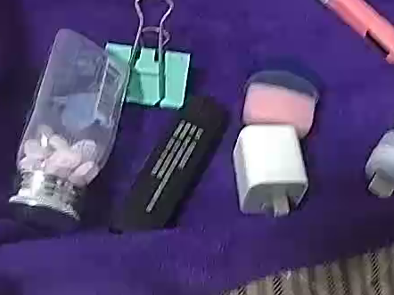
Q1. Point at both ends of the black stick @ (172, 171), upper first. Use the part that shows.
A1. (215, 101) and (129, 241)

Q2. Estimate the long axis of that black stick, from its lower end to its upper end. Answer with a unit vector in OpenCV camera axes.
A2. (0.44, -0.73, 0.52)

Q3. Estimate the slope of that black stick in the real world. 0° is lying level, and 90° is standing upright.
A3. 1 degree

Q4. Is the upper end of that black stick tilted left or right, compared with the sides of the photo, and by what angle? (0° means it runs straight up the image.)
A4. Right by 32 degrees

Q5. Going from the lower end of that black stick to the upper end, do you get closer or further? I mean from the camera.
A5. Further

